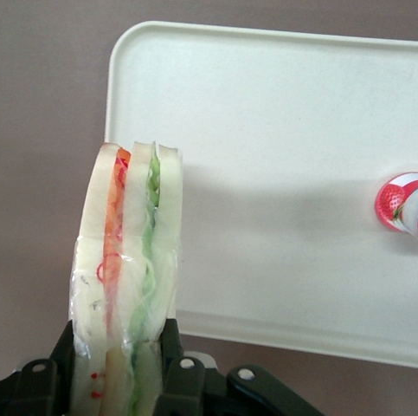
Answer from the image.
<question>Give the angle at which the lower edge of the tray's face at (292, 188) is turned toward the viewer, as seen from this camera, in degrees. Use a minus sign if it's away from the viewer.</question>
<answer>-11</answer>
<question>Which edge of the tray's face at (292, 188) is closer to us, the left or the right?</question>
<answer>left</answer>
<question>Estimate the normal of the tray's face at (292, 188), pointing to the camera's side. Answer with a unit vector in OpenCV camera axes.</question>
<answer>[0.09, 0.24, -0.97]</answer>
